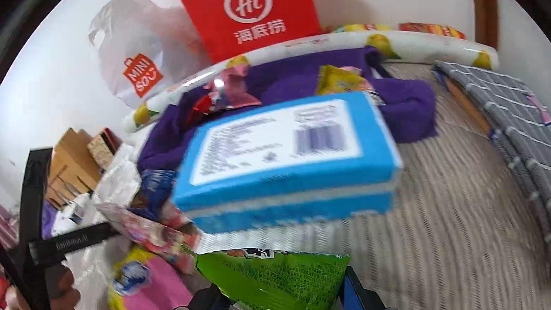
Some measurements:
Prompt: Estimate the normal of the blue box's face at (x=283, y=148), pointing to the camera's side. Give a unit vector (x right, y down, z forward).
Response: [-0.29, -0.67, -0.68]

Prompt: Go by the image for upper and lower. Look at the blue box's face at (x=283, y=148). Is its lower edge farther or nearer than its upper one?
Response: Nearer.

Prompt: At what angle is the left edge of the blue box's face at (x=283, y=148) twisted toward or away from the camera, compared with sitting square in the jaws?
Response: 15 deg away.

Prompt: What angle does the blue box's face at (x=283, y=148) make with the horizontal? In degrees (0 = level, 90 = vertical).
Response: 4 deg.

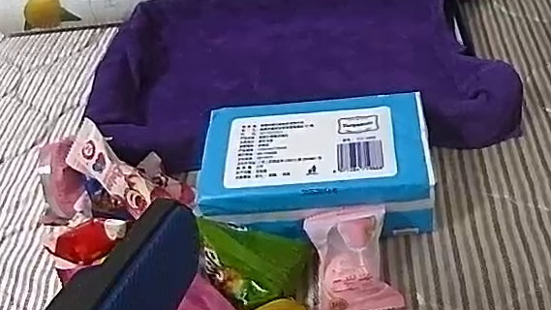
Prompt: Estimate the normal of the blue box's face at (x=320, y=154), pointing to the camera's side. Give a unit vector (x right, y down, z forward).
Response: [-0.19, -0.65, -0.73]

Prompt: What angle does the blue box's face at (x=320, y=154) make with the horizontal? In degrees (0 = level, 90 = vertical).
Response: 3 deg.

